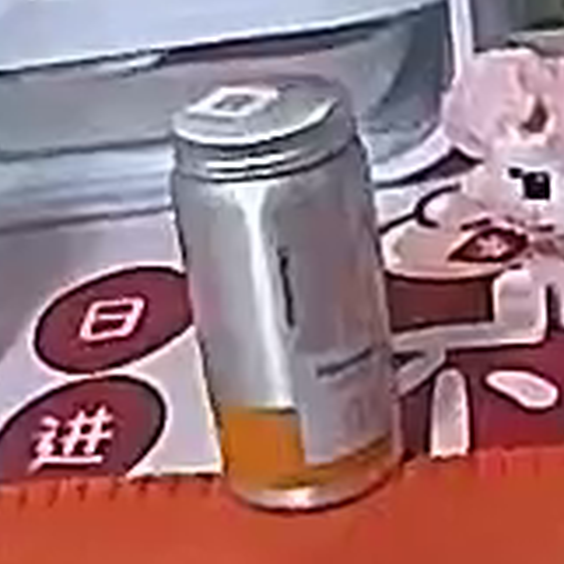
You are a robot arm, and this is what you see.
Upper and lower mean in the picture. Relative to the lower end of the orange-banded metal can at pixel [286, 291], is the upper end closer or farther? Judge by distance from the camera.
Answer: closer
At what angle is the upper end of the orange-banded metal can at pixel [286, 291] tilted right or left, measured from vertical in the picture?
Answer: left by 9 degrees
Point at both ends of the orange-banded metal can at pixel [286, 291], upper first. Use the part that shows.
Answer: [251, 75] and [323, 507]
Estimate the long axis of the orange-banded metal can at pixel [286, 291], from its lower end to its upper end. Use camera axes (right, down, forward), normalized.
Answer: [-0.16, -0.91, -0.38]
